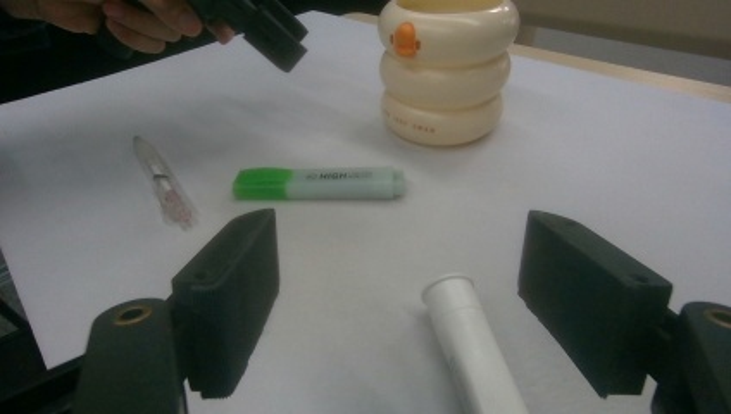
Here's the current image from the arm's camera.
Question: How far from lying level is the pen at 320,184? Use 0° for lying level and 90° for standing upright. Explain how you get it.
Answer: Ends: left 233,183; right 404,185
Axis, right to left (right, down, forward): x=-0.99, y=-0.02, z=0.11
Up: x=-0.05, y=-0.74, z=-0.67
Result: 1 degree.

